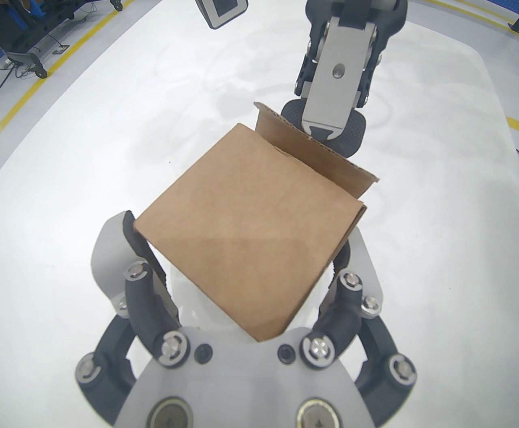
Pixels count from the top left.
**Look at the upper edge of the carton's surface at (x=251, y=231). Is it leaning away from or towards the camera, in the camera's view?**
away

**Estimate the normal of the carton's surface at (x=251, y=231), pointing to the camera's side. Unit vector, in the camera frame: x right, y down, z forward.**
x=0.09, y=-0.37, z=-0.92

